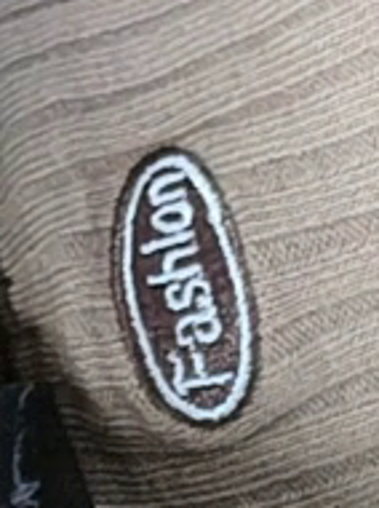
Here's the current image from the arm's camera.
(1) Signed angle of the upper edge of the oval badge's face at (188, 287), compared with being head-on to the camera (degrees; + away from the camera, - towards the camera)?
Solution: -4
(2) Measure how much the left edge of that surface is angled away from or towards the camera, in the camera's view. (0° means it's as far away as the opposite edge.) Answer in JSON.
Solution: {"direction": "away", "degrees": 28}
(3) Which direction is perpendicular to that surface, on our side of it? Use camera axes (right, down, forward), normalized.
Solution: [-0.47, 0.03, -0.88]
